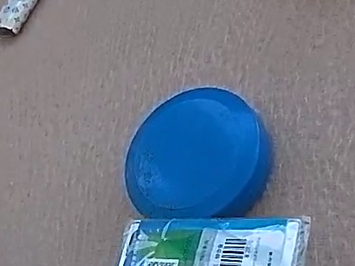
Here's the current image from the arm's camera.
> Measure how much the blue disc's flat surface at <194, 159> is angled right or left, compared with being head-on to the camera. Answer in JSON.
{"direction": "left", "degrees": 29}
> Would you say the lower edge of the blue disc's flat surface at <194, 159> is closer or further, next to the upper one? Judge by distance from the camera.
Closer
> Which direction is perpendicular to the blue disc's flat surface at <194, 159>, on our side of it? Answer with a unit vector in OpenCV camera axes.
[-0.48, -0.41, -0.78]
